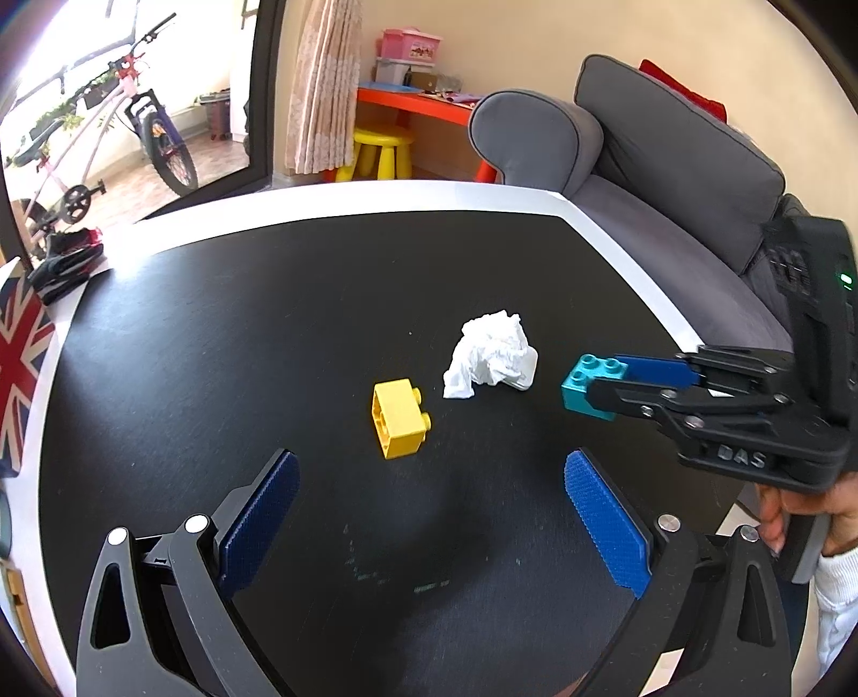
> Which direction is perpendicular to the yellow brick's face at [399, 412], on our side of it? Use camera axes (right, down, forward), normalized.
[0.14, -0.61, -0.78]
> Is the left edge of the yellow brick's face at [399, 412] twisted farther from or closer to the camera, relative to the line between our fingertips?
closer
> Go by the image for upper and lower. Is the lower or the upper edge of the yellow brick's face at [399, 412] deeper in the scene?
upper
